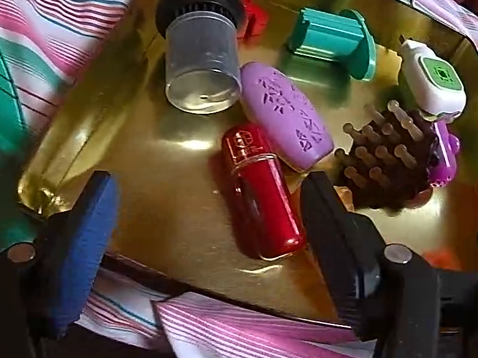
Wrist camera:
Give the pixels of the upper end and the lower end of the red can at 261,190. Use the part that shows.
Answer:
237,125 and 283,255
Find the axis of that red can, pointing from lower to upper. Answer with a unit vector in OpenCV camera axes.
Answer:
[-0.30, -0.91, 0.28]
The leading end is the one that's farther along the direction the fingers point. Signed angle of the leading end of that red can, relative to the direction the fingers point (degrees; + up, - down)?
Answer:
41
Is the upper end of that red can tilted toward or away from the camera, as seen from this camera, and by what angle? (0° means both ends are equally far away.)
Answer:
14 degrees away
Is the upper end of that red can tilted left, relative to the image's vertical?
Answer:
yes
